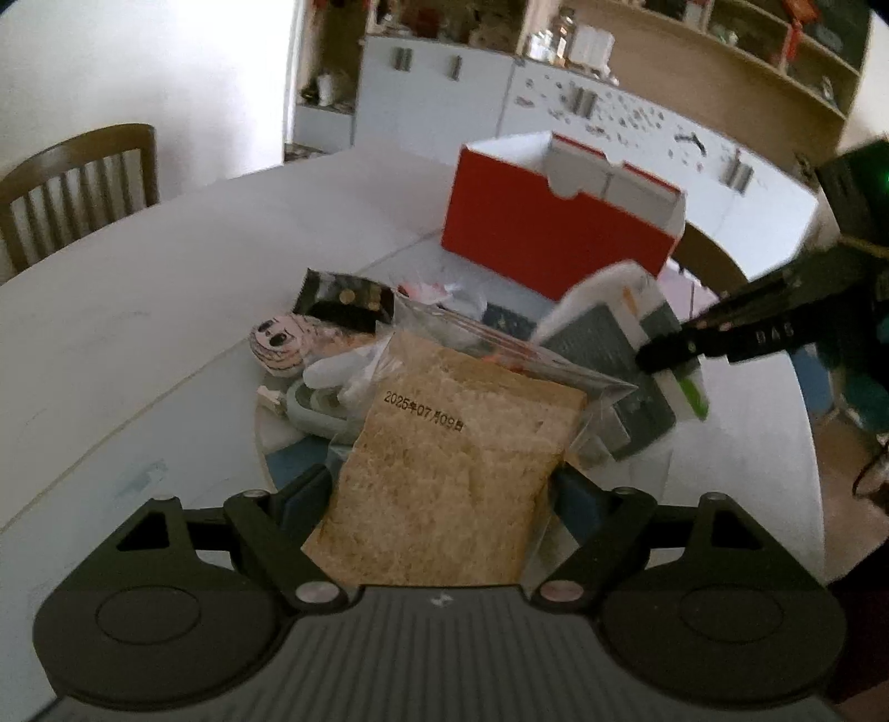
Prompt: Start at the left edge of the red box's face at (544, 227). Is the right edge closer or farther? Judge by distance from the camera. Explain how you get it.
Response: Normal (right, down, forward): (-0.49, 0.49, -0.72)
Result: Closer

